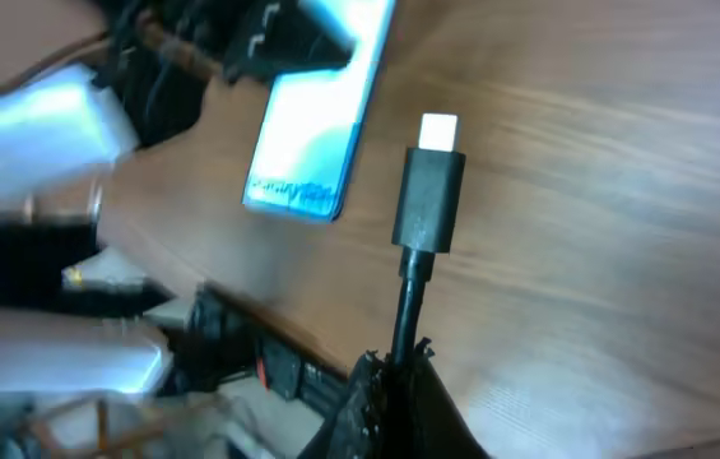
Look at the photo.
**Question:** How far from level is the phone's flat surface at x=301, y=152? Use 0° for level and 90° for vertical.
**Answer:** 8°

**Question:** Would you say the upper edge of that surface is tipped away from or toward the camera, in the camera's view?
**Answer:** away from the camera

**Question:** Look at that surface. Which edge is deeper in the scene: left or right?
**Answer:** the left edge

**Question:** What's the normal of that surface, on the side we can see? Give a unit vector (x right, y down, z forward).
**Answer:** (-0.60, -0.09, -0.80)

